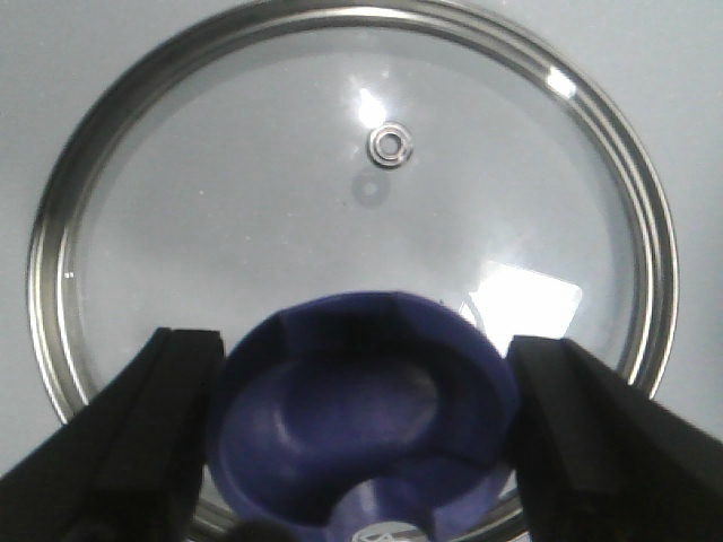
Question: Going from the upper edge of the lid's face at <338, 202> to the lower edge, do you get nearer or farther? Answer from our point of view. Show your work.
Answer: Normal (right, down, forward): (0.04, 0.33, -0.94)
Result: farther

